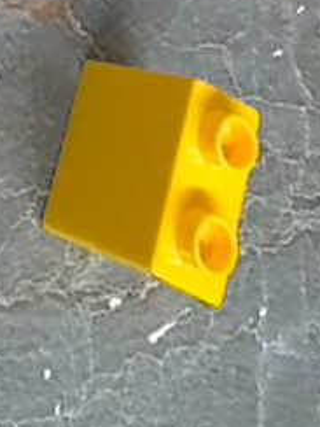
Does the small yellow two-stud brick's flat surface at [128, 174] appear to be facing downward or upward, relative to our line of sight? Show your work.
Normal (right, down, forward): (-0.77, -0.28, -0.57)
Result: Up
